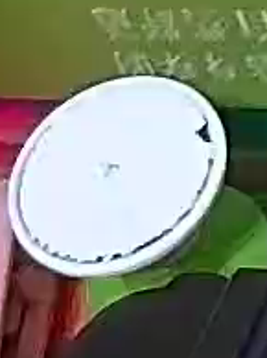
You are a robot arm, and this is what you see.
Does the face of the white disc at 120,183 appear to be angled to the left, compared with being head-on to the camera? Yes
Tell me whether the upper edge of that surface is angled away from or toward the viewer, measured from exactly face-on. Away
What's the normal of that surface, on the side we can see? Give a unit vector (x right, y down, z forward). [-0.37, -0.58, -0.73]
